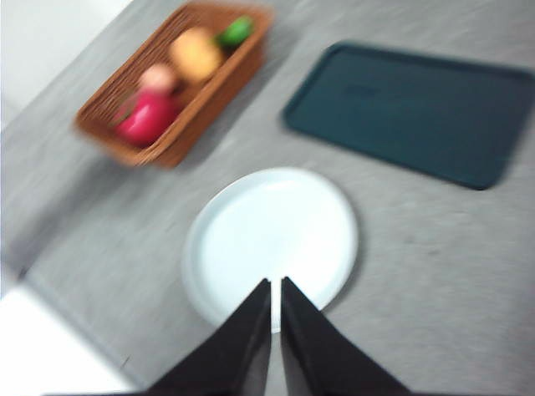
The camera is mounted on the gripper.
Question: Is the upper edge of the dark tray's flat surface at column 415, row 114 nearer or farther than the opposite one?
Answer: Farther

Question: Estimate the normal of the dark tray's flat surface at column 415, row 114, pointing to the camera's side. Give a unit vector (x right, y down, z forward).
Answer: (-0.32, -0.51, -0.80)

